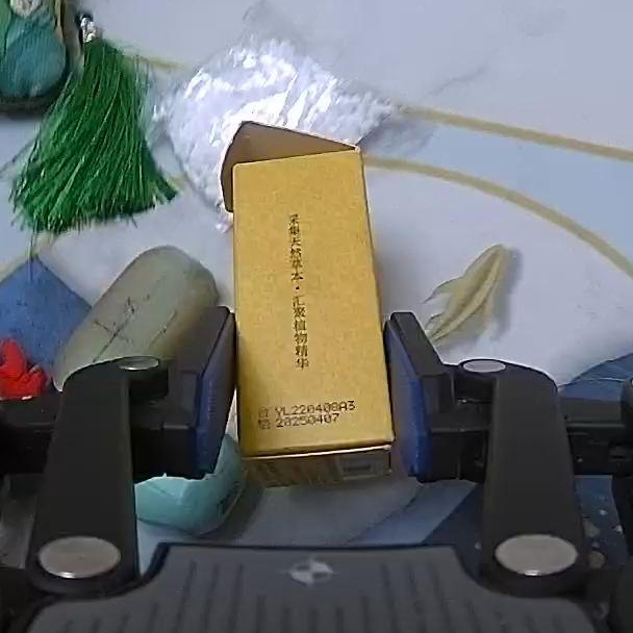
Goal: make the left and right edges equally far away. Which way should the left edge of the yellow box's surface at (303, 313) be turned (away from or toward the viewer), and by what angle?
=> turn it 8° toward the viewer
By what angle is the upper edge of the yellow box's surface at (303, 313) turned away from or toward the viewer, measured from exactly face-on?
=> 25° away
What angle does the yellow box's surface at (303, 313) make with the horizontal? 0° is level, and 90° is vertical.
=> 3°
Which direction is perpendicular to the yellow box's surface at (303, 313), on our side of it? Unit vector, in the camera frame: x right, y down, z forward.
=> [-0.11, -0.41, -0.91]
